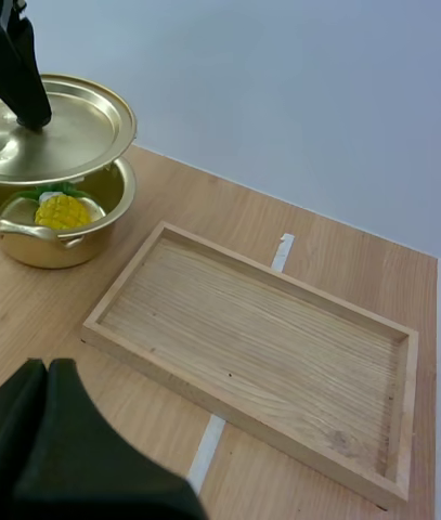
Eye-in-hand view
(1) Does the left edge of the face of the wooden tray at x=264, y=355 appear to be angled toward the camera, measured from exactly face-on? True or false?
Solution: true
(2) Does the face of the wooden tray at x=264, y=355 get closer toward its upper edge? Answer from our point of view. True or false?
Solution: false
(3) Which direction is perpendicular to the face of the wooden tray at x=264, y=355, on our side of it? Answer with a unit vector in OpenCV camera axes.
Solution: [0.26, -0.66, -0.70]
